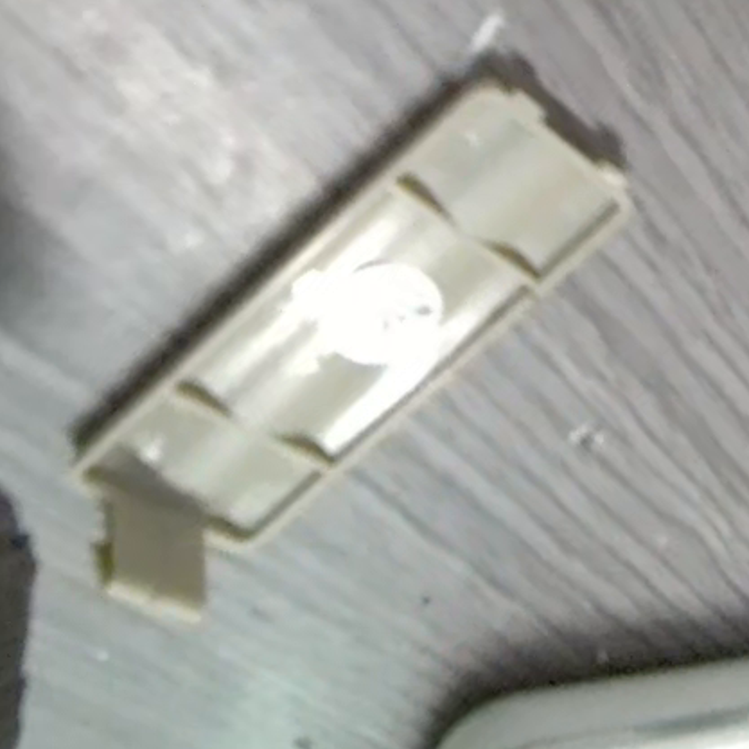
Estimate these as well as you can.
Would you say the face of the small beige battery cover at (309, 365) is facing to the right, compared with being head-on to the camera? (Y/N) Y
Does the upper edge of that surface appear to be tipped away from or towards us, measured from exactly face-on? towards
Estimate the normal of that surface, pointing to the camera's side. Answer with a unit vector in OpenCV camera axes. [0.18, 0.78, -0.60]
